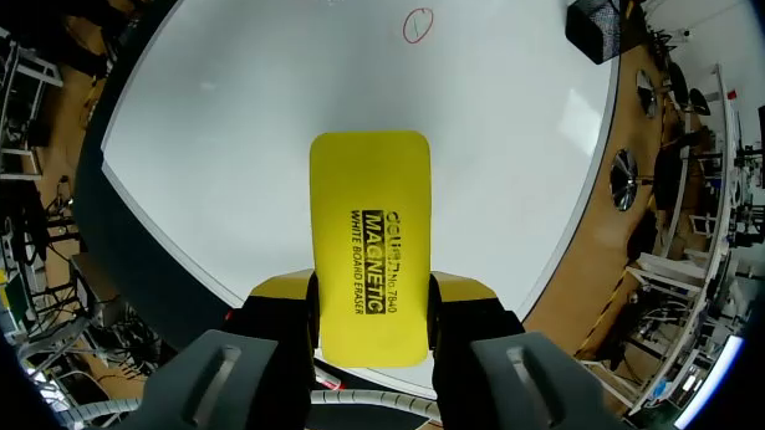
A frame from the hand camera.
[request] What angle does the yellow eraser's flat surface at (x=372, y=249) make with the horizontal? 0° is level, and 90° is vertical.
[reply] 4°.
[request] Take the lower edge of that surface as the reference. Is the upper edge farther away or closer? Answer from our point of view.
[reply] Closer.
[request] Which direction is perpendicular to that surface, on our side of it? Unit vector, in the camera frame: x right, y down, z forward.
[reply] x=0.03, y=0.09, z=-1.00
